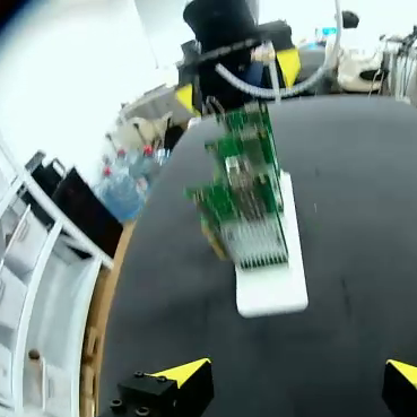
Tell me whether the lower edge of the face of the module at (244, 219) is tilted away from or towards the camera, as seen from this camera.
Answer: away
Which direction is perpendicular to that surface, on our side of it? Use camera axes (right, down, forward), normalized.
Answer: [-0.11, 0.66, -0.74]
